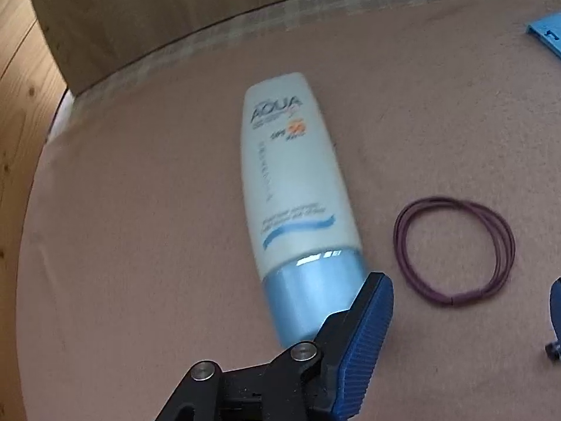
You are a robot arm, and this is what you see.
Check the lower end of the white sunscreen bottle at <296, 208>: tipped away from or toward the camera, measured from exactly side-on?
Toward.

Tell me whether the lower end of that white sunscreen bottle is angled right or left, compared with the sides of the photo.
Right.

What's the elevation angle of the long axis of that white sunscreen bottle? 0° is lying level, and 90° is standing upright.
1 degree.

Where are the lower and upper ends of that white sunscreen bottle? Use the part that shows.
<329, 339> and <279, 74>

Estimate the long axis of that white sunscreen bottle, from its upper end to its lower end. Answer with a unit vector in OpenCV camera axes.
(0.14, 0.85, -0.50)

